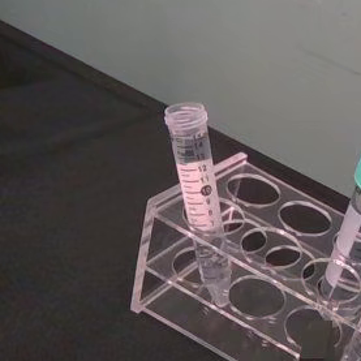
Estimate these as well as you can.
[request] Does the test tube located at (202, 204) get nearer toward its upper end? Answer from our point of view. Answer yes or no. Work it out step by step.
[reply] Ends: upper (182, 103); lower (222, 306)
Axis, lower to upper (right, down, forward): (-0.18, -0.86, -0.47)
Result: yes
